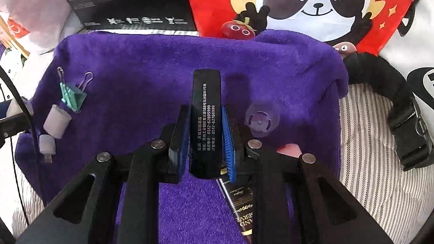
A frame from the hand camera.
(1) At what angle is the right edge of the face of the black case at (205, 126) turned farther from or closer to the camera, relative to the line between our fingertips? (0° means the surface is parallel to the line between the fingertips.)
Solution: 3° closer
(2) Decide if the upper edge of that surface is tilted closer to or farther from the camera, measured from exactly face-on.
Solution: Farther
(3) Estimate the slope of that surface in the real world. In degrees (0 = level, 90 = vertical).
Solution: 7°
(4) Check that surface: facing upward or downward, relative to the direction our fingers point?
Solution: Up
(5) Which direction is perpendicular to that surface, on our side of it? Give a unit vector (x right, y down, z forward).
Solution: [0.01, -0.20, -0.98]
